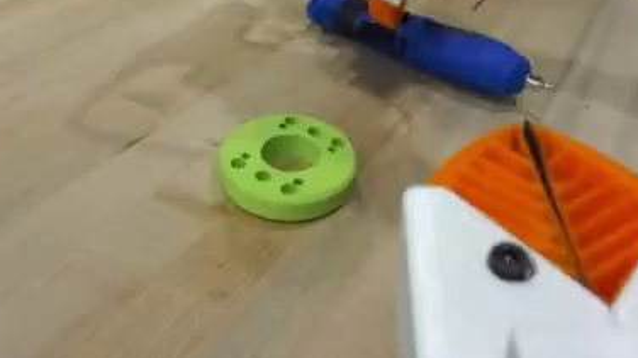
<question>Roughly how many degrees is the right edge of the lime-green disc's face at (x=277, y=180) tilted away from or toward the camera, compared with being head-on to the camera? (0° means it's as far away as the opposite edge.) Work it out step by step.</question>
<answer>Normal (right, down, forward): (0.08, -0.73, -0.68)
Result: 3 degrees away from the camera</answer>
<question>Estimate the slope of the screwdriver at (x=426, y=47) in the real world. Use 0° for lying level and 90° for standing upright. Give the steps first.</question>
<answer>Ends: left (x=306, y=5); right (x=548, y=89)
Axis, right to left (right, down, forward): (-0.84, -0.39, 0.38)
Up: (0.09, -0.73, -0.67)
Result: 2 degrees</answer>
